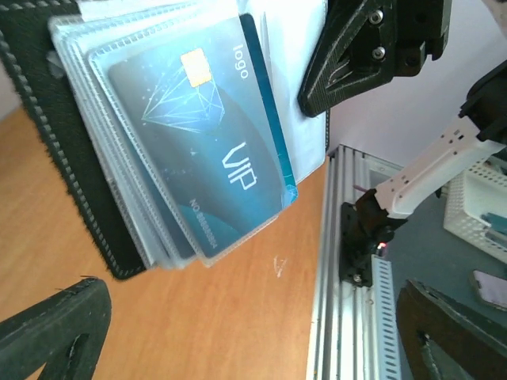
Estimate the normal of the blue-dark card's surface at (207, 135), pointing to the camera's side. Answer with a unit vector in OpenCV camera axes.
(0.62, 0.27, -0.73)
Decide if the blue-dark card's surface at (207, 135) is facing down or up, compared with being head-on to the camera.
Down.
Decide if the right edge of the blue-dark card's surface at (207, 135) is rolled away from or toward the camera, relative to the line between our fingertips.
Away.
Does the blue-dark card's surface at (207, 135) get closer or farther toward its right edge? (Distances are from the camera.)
Farther.
